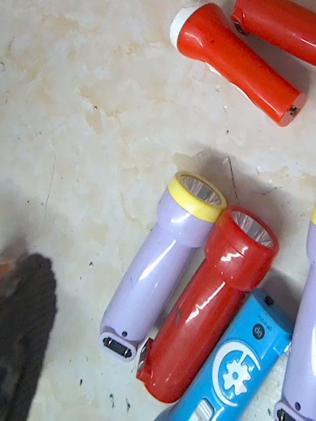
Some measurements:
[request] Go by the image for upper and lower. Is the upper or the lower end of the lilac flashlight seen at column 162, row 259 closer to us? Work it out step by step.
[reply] Ends: upper column 206, row 181; lower column 108, row 354
Axis, lower to upper (right, down, forward): x=0.46, y=-0.77, z=-0.44
Result: upper
